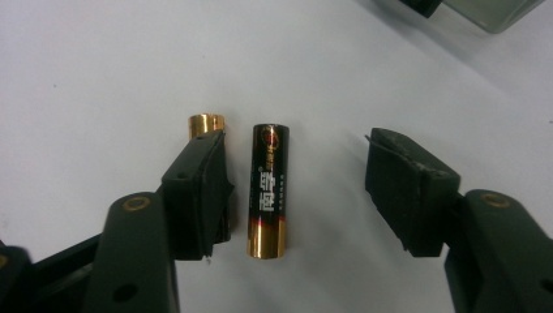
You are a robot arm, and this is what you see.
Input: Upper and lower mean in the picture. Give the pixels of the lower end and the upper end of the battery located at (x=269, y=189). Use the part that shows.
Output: (x=266, y=259) and (x=271, y=124)
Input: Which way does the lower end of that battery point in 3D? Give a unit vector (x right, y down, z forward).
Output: (-0.04, 1.00, -0.02)
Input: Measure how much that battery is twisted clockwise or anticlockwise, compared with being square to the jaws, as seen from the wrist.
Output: 2° clockwise
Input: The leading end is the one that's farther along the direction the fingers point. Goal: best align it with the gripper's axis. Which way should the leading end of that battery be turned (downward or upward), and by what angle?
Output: turn it 71° down
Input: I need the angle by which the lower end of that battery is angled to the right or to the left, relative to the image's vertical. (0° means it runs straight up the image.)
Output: 2° left
